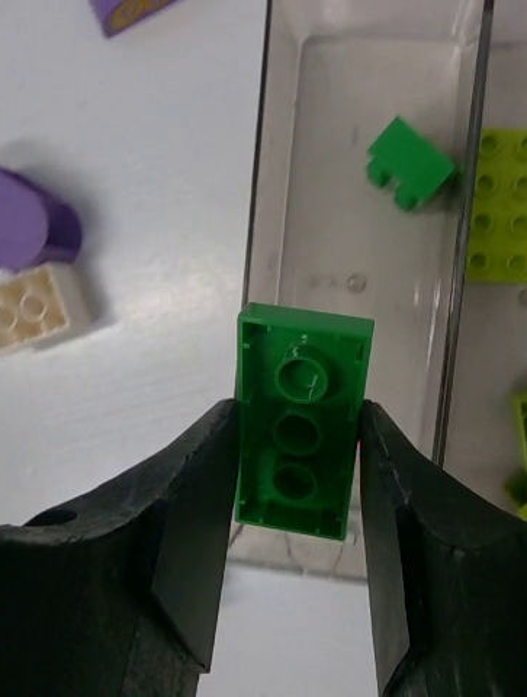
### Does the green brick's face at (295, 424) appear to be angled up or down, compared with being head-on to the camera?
down

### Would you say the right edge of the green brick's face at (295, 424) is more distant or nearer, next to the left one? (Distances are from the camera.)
nearer

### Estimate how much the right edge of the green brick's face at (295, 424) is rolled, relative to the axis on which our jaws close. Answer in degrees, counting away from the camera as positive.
-7

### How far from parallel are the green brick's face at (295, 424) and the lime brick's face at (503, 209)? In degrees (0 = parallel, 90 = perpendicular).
15°

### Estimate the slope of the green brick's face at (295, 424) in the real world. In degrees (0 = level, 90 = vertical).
14°

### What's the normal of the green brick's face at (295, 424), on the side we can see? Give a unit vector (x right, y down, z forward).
[-0.23, 0.32, -0.92]

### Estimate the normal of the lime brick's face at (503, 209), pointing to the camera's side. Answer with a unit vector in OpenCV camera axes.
[-0.13, 0.09, -0.99]

